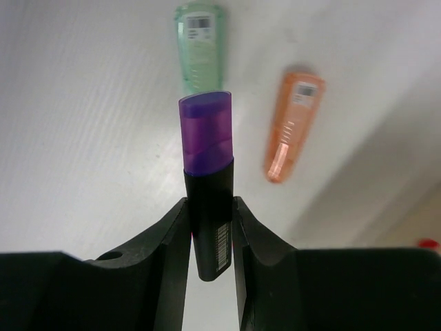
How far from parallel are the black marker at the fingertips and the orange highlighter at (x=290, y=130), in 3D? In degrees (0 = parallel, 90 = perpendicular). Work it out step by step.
Ends: lower (x=213, y=280); upper (x=204, y=91)
Axis, upper to lower (right, down, forward): x=0.02, y=0.88, z=0.47
Other ends: upper (x=309, y=74); lower (x=272, y=182)
Other axis, lower to upper: x=0.20, y=-0.86, z=-0.46
Result: 13°
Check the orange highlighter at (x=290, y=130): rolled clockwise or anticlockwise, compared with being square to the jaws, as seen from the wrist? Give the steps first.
Ends: upper (x=309, y=74); lower (x=272, y=182)
Axis, lower to upper (right, down, forward): x=0.20, y=-0.86, z=-0.46
Fingers: x=0.00, y=-0.76, z=0.65
Result: Clockwise
